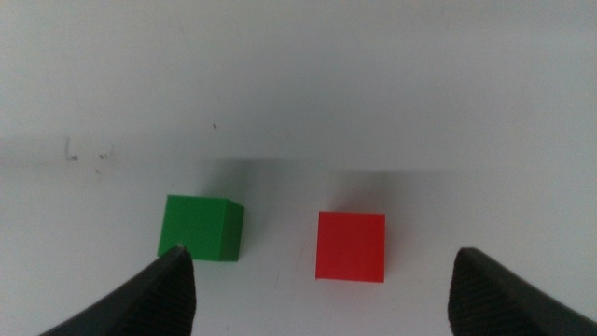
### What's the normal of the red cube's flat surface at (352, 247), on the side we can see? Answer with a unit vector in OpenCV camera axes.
[-0.19, -0.25, -0.95]

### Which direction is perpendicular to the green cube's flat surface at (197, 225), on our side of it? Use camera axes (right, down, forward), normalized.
[-0.13, -0.26, -0.96]

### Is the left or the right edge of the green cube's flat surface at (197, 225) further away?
left

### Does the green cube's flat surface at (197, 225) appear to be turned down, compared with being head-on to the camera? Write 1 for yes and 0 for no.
0

